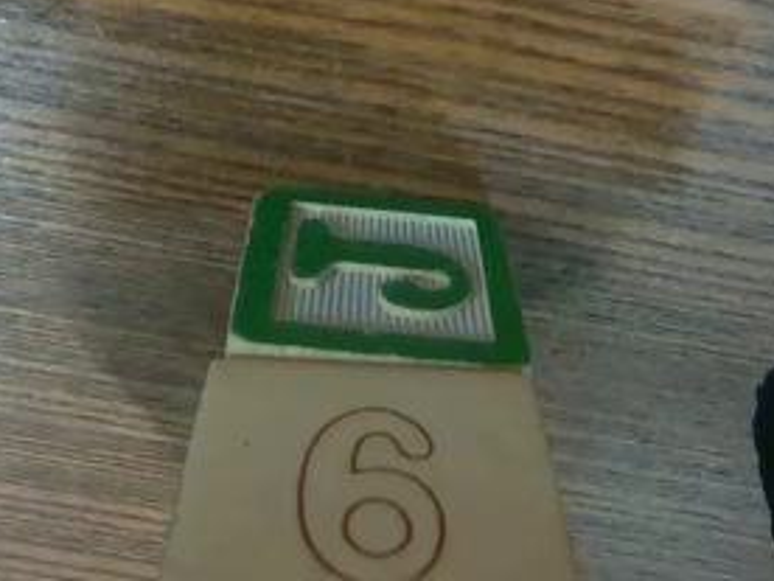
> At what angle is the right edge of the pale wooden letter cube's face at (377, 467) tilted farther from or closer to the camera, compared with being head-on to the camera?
farther by 8°
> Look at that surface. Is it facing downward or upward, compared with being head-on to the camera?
up
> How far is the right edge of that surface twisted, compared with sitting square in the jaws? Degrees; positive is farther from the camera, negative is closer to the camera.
4
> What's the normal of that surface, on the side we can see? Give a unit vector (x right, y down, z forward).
(0.10, -0.80, -0.59)
